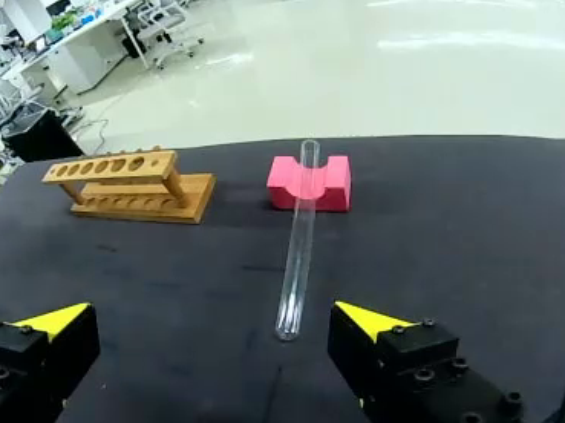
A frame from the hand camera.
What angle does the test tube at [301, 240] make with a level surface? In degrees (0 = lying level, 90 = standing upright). 11°
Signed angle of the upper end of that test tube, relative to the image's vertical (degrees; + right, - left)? 7
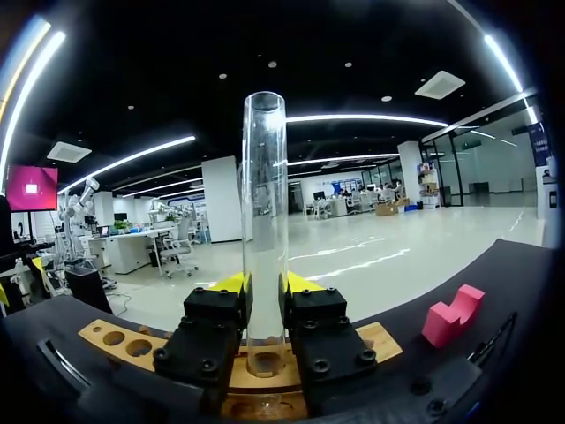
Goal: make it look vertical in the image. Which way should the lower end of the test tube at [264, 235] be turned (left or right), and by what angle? 0°
